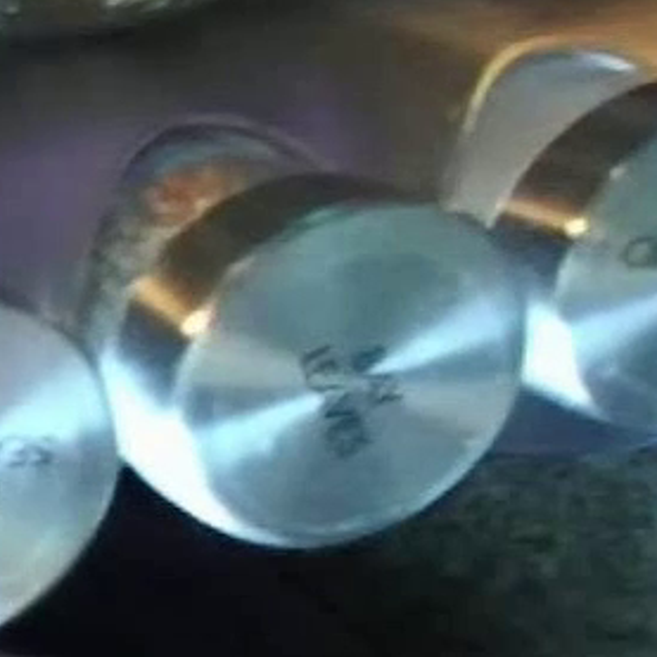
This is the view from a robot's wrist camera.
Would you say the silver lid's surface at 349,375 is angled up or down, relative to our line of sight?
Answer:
Down
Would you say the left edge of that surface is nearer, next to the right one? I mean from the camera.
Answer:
Yes
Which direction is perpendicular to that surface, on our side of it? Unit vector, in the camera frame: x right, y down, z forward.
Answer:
x=0.51, y=0.27, z=-0.81
